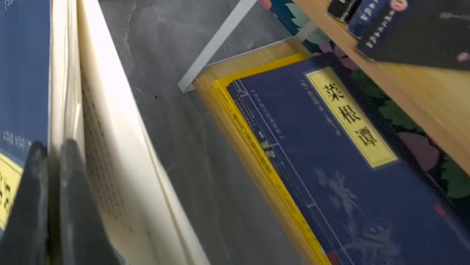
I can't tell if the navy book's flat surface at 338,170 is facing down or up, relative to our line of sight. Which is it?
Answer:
up
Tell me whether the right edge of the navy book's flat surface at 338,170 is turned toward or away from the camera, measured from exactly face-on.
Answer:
away from the camera
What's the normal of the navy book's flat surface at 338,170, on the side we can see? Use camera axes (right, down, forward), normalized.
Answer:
x=0.40, y=-0.35, z=-0.85
